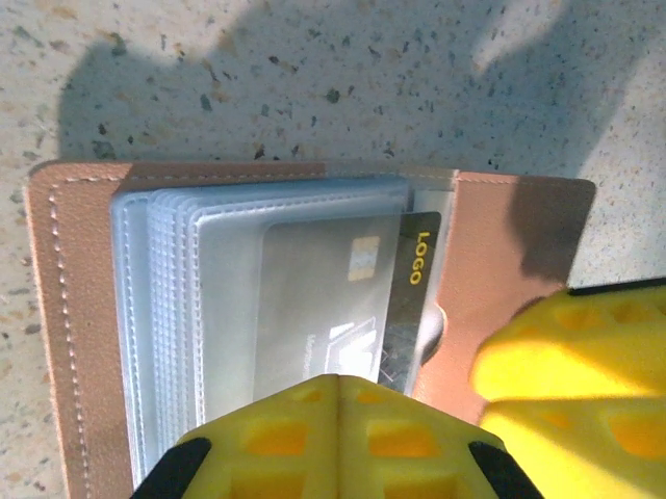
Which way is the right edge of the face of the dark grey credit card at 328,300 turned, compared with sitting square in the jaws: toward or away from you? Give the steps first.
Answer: Normal (right, down, forward): (0.59, 0.31, -0.74)
Line between the fingertips: (1.00, 0.00, -0.02)
Result: Away
